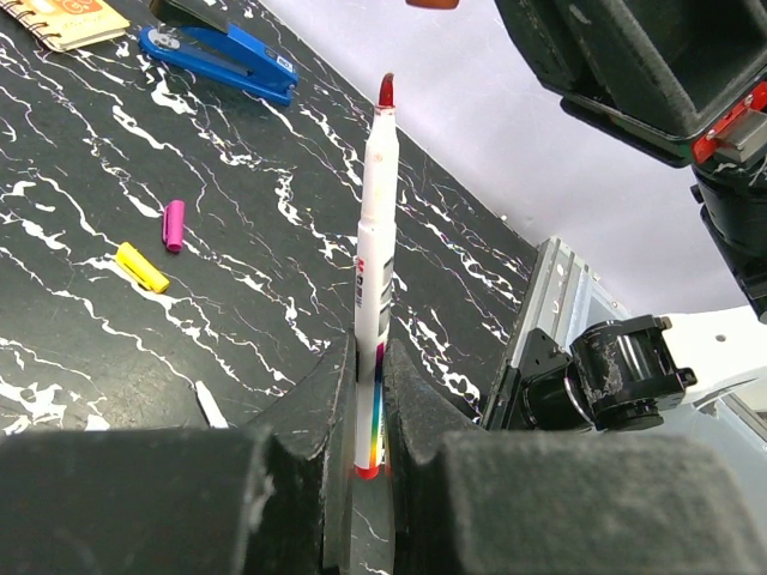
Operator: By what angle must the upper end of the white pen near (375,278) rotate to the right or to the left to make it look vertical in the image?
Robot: Turn it 3° left
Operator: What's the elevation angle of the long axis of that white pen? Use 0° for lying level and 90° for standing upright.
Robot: 51°
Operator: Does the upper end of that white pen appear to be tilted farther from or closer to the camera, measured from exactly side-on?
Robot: Closer
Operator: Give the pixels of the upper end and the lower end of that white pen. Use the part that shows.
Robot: (387,73) and (364,478)
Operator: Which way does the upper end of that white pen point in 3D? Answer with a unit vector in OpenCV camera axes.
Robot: [0.06, -0.89, -0.45]
